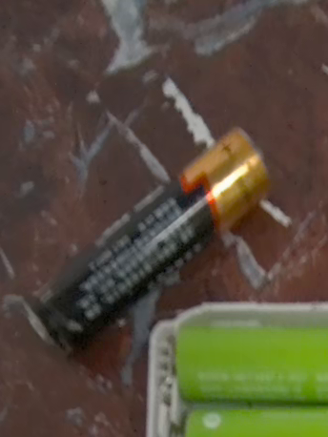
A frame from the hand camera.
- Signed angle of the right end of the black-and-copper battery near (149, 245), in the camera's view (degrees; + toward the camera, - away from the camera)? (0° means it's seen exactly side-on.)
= -6
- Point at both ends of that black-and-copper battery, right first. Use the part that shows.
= (258, 151) and (43, 336)
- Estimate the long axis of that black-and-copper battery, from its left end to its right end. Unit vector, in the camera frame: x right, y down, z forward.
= [0.79, -0.60, 0.13]
